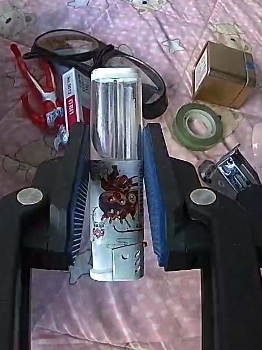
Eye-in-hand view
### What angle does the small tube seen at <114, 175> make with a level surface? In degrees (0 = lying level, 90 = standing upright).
26°.

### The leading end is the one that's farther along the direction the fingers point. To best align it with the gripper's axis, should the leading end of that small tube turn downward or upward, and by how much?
Turn it downward by 56°.

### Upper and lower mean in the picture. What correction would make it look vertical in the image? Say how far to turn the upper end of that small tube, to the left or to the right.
Turn it to the left by 1°.

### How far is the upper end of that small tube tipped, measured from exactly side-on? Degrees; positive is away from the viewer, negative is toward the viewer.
-4

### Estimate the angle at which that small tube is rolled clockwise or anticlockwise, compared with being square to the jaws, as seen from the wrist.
Clockwise by 1°.

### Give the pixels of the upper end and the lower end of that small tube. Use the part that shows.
<116, 67> and <113, 281>

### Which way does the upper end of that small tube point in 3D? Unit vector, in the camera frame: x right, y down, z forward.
x=0.00, y=-1.00, z=-0.06

